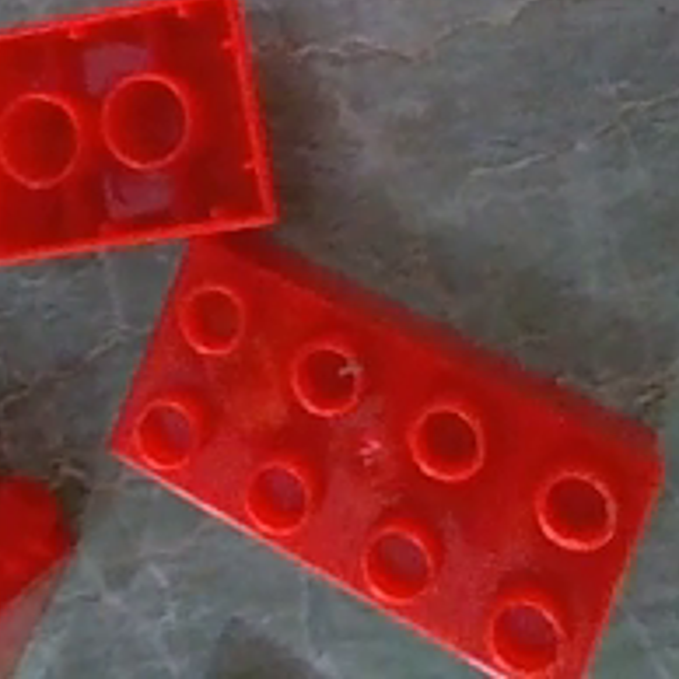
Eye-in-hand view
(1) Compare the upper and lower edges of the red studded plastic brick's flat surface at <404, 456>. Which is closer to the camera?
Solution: Upper
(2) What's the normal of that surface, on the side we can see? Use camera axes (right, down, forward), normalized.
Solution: x=-0.15, y=0.10, z=-0.98
